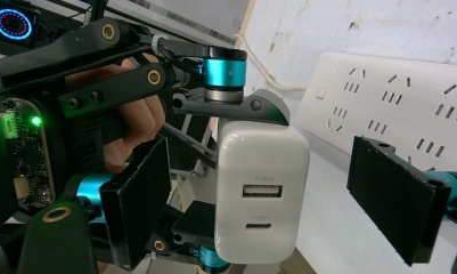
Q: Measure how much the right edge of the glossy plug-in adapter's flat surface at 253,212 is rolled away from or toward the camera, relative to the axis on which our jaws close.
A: Toward by 1°
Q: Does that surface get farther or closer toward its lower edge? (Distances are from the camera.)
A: Farther
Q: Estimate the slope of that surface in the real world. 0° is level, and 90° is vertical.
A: 68°
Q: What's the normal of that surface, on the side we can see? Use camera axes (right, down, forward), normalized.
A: (-0.03, 0.30, -0.95)
